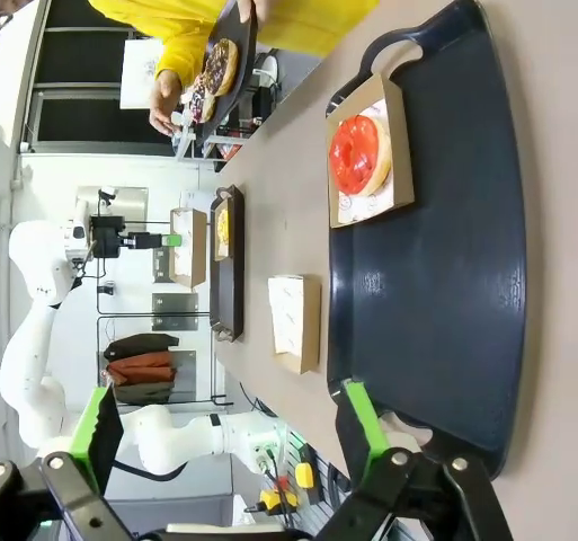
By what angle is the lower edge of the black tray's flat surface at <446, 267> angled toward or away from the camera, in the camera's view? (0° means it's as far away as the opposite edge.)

2 deg toward the camera.

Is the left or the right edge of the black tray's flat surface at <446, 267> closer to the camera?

The right edge.

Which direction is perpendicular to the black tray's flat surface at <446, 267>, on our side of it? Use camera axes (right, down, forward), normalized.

x=-0.92, y=-0.02, z=-0.40

